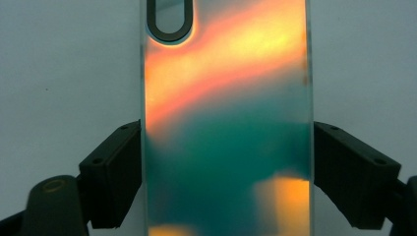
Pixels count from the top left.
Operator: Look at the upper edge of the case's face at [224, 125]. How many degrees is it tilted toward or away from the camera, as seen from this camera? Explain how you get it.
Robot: Normal (right, down, forward): x=0.01, y=0.02, z=-1.00
Result: toward the camera by 3 deg
